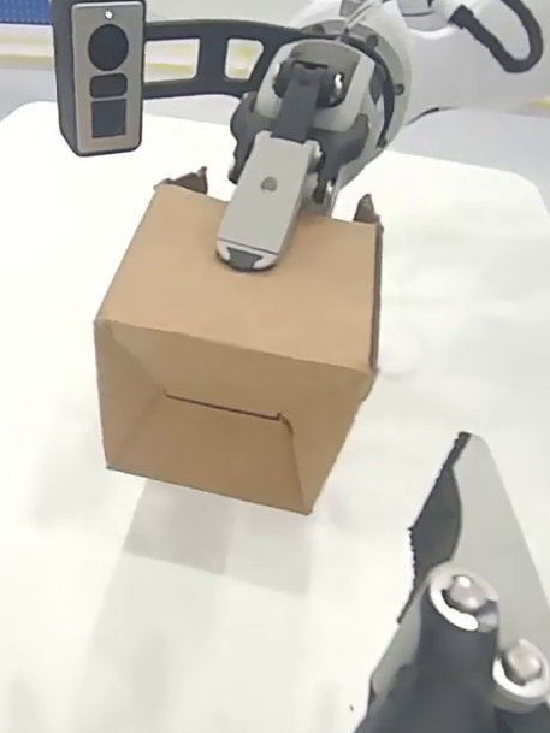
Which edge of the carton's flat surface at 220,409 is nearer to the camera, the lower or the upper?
The upper edge

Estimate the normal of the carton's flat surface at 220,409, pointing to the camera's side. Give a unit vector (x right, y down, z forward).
(-0.11, 0.68, -0.73)

